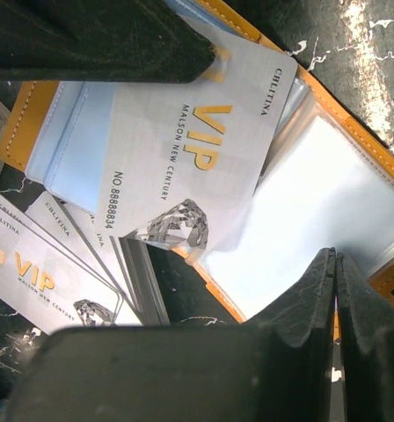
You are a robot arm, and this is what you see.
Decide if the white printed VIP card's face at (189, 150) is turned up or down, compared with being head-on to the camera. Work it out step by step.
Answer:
Normal (right, down, forward): [0.07, 0.46, -0.88]
Result: Down
